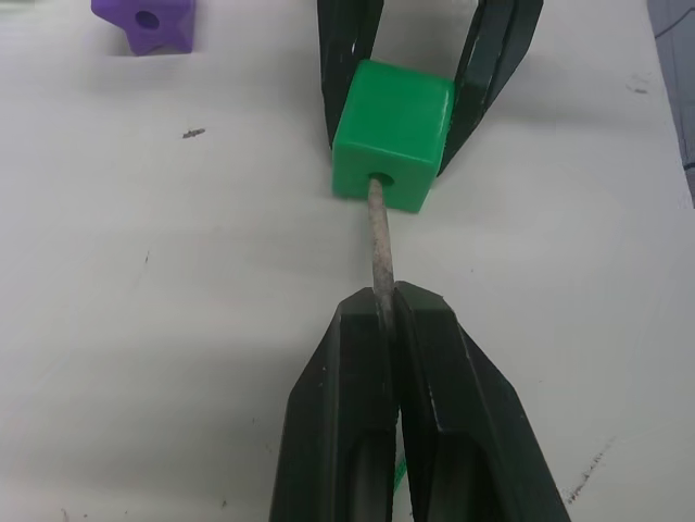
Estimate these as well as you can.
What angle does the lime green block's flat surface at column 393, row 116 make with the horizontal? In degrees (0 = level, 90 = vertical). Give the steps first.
Normal (right, down, forward): x=0.03, y=-0.30, z=-0.95
Up: x=0.02, y=-0.38, z=-0.92
Result: 5 deg

